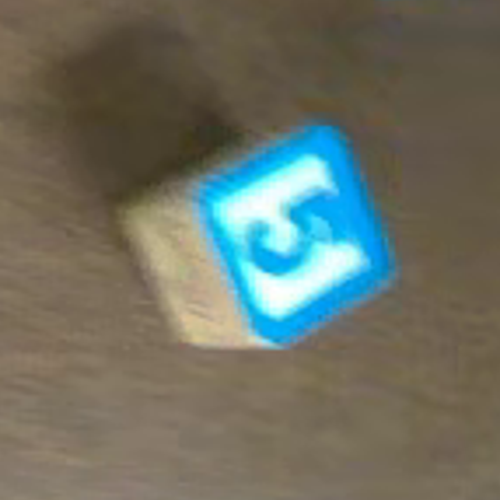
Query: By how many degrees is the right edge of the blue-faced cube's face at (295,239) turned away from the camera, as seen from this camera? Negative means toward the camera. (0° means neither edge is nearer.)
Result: 31
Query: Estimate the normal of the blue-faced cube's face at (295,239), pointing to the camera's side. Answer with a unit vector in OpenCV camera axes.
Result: x=0.49, y=-0.05, z=-0.87
